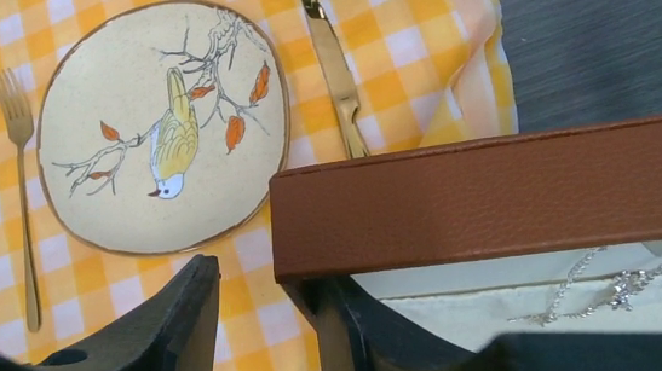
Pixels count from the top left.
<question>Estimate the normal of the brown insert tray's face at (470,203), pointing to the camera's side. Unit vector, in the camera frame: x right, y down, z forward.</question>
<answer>[-0.12, -0.39, -0.91]</answer>
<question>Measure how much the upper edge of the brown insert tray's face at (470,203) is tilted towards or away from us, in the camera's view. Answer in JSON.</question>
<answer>{"direction": "away", "degrees": 21}</answer>
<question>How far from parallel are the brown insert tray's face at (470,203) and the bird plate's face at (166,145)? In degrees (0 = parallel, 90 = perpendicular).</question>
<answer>9°.</answer>
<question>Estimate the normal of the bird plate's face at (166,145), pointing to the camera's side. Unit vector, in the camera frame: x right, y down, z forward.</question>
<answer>[-0.06, -0.25, -0.97]</answer>
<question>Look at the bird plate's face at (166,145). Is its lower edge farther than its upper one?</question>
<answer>No.</answer>
